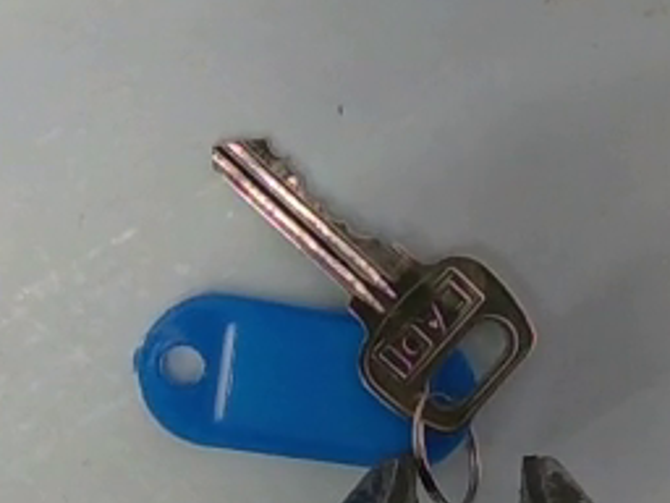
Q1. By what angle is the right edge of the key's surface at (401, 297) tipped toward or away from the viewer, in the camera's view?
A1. Away by 7°

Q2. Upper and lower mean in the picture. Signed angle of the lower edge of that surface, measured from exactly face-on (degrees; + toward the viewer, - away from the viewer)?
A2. 3

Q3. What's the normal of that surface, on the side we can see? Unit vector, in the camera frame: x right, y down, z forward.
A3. x=0.06, y=-0.10, z=-0.99

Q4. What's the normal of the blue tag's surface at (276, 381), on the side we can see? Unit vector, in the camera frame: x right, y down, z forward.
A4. x=0.03, y=0.03, z=-1.00

